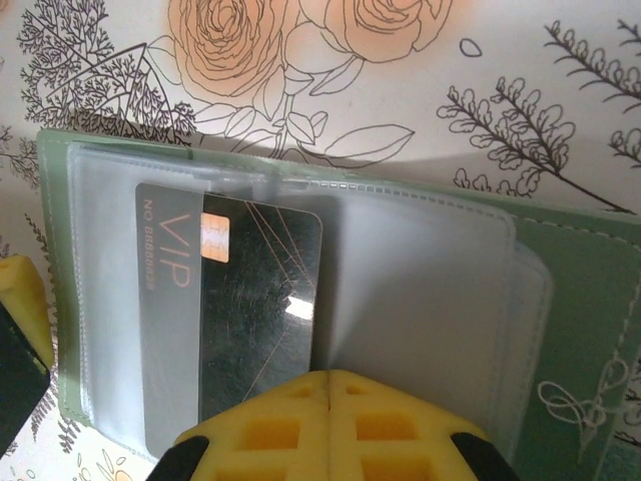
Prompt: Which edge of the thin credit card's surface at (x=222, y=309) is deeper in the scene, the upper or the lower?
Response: Lower.

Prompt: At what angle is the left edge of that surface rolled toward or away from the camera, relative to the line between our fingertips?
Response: Away by 26°.

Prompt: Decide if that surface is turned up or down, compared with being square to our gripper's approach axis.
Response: Up.

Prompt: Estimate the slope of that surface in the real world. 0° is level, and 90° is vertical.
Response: 2°.

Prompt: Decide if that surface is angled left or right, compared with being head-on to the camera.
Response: Left.

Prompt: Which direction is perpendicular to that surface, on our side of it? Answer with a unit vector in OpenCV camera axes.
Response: [-0.44, 0.19, -0.88]

